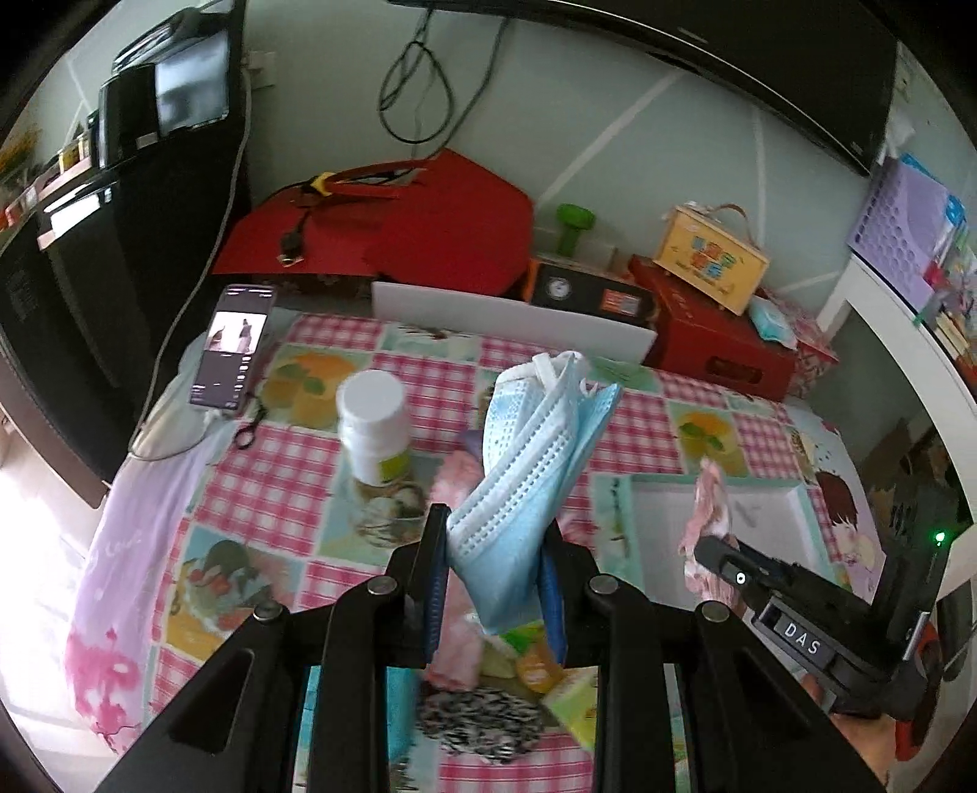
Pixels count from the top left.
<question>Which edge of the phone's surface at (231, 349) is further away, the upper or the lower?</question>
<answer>The upper edge.</answer>
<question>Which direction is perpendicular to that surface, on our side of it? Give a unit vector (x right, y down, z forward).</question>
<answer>(0.25, -0.33, -0.91)</answer>
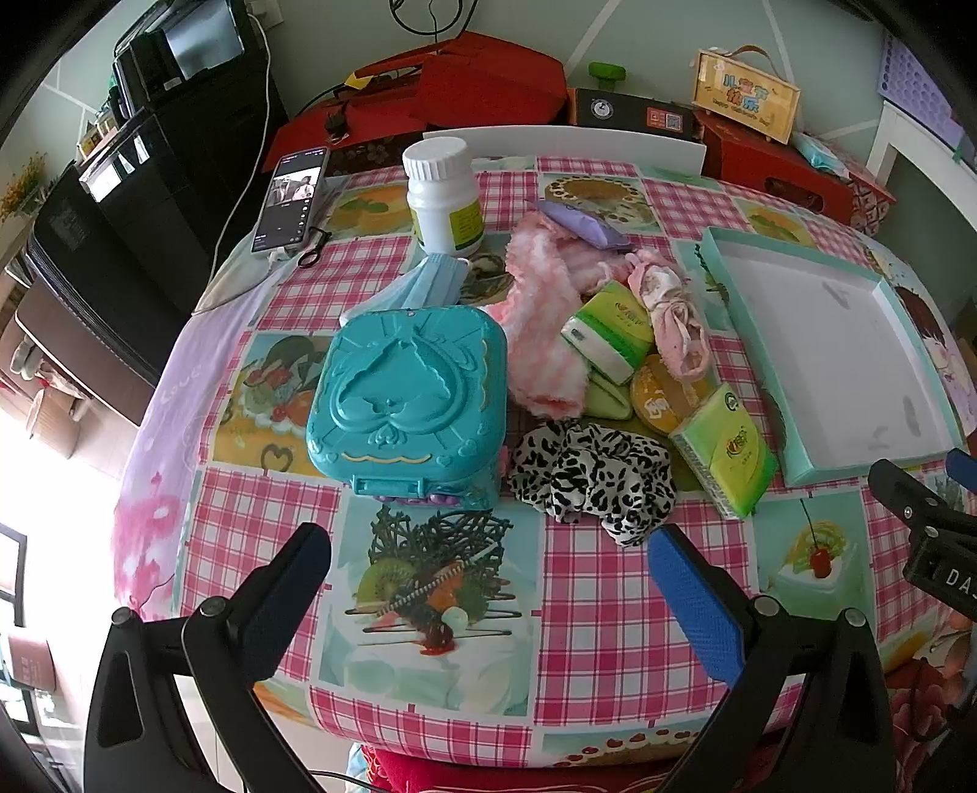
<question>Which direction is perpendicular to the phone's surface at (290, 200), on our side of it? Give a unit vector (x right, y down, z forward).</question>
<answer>(0.02, -0.15, -0.99)</answer>
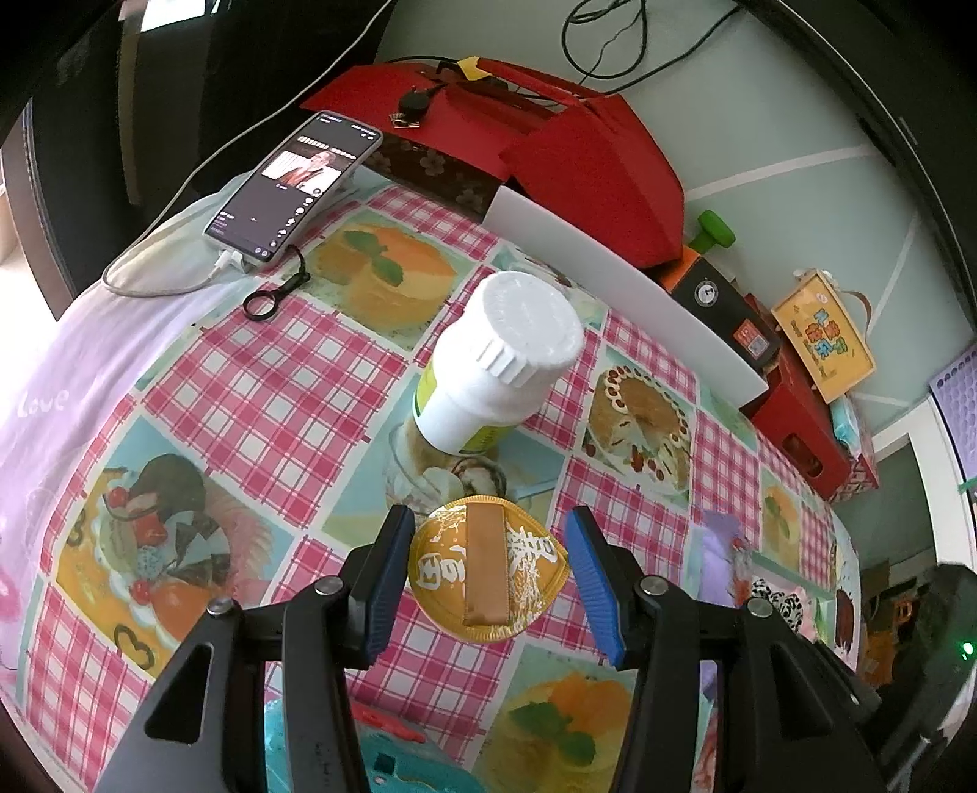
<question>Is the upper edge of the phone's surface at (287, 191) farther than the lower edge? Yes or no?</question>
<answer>Yes.</answer>
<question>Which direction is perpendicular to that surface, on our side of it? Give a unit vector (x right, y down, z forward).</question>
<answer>(0.34, -0.13, -0.93)</answer>
